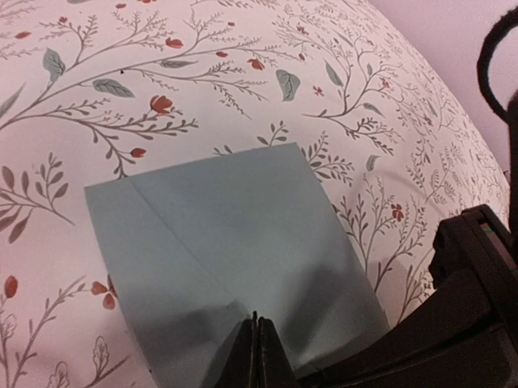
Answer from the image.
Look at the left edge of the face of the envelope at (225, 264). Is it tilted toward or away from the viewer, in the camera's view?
toward
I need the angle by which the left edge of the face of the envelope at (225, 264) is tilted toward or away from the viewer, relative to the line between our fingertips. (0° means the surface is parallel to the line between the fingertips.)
26° toward
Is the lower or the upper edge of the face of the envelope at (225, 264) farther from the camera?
upper
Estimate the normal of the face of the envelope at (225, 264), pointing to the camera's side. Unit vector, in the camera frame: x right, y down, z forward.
x=0.43, y=-0.40, z=-0.81
